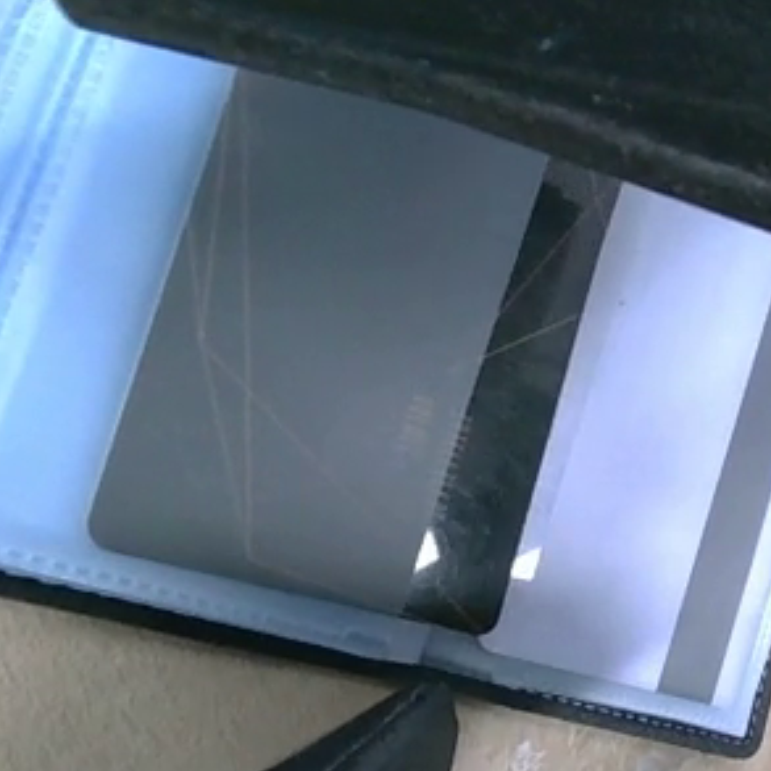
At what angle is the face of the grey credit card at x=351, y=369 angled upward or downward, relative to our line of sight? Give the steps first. Normal (right, down, forward): (0.46, 0.00, -0.89)
Result: upward by 1°
